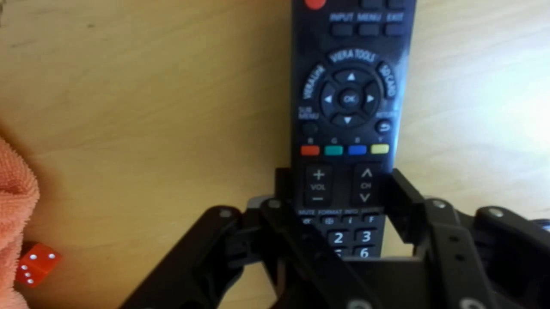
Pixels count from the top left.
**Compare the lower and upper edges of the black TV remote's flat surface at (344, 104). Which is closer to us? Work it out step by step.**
Normal (right, down, forward): [0.05, 0.36, -0.93]
Result: upper

